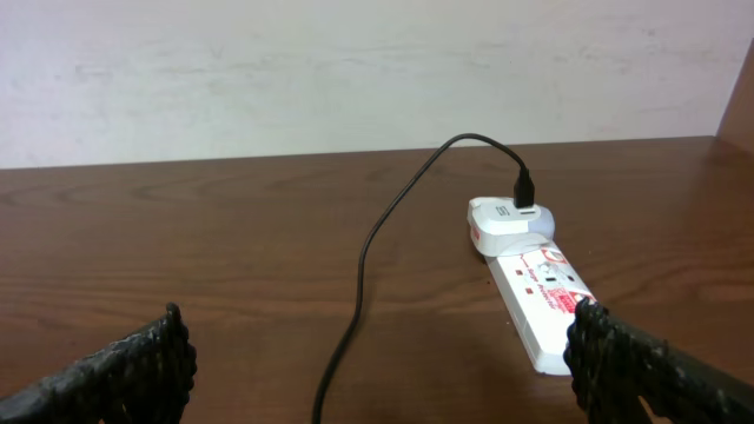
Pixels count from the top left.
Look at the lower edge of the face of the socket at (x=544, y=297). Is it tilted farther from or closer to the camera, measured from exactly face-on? closer to the camera
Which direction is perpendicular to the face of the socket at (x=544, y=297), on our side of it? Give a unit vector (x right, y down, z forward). x=-0.07, y=-0.86, z=-0.50
